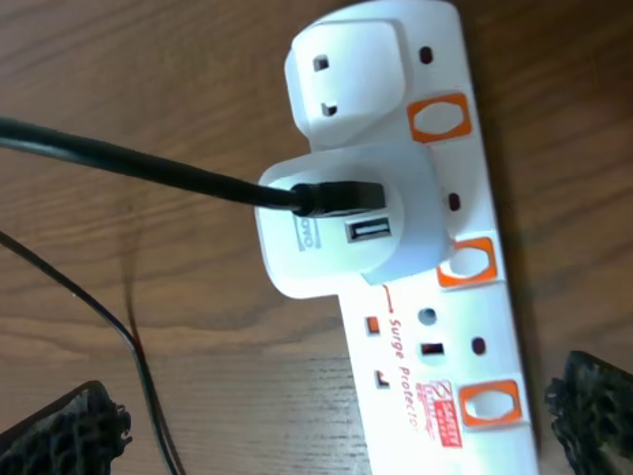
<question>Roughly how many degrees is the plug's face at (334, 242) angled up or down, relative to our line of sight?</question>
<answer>Down by 12°</answer>
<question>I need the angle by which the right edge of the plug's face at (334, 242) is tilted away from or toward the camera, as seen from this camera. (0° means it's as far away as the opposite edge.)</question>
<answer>Toward by 25°</answer>
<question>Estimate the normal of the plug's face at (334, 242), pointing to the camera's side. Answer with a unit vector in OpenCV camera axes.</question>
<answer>[-0.45, 0.17, -0.87]</answer>
